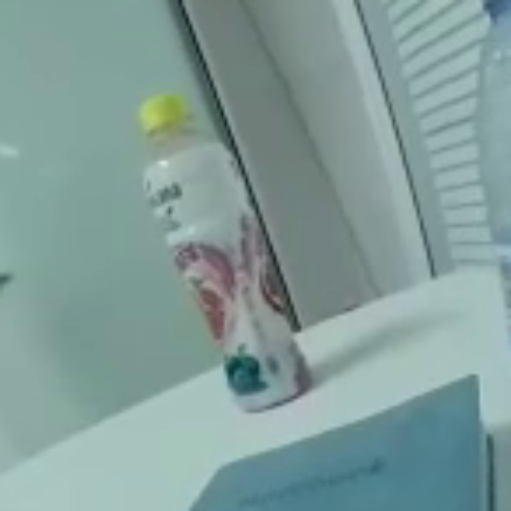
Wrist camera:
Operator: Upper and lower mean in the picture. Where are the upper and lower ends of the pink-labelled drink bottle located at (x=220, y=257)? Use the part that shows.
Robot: (x=156, y=95) and (x=278, y=406)
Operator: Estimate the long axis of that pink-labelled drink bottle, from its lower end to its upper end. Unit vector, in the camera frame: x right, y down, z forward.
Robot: [-0.35, -0.94, -0.04]
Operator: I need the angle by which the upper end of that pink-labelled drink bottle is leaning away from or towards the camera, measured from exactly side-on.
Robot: 1° towards
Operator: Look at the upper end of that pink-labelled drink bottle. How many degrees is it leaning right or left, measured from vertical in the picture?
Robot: 21° left
